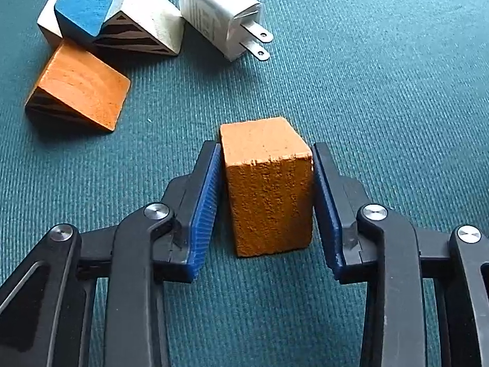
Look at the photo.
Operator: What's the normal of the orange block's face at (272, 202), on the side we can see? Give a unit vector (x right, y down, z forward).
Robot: (0.07, 0.46, -0.88)
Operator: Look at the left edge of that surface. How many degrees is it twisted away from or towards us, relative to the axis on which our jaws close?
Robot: towards us by 7°
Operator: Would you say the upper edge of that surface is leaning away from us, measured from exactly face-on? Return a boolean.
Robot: false
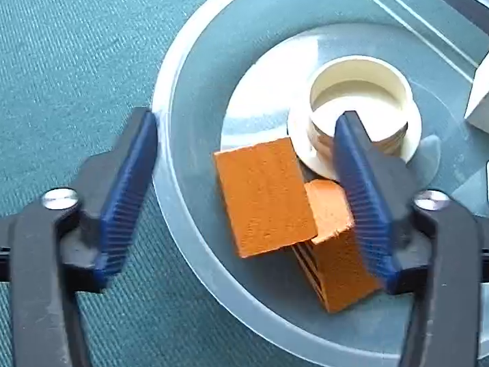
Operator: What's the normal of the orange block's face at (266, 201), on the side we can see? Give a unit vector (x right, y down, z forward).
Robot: (0.01, -0.08, -1.00)
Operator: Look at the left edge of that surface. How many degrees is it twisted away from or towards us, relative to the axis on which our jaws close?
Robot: away from us by 1°
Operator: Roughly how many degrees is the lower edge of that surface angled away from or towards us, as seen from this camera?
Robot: towards us by 2°
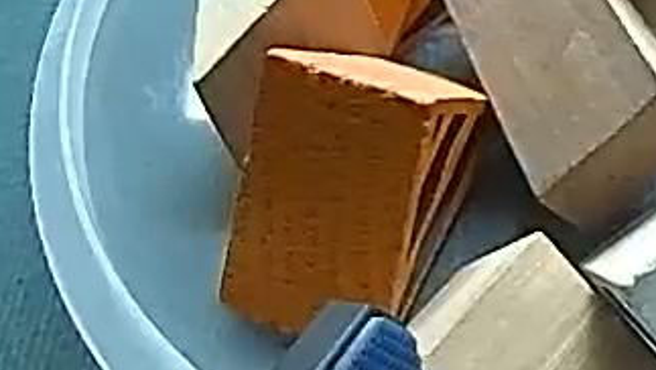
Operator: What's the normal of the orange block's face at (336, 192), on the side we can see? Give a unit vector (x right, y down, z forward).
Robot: (-0.41, 0.04, -0.91)
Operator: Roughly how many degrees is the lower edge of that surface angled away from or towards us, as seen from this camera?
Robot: away from us by 3°
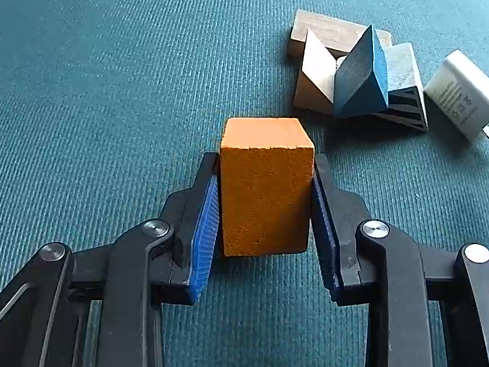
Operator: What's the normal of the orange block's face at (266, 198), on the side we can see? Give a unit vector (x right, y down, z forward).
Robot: (-0.04, 0.38, -0.92)
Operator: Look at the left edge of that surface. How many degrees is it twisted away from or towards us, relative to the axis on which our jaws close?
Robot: 0°
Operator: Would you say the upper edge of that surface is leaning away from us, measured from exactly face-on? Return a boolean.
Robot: false
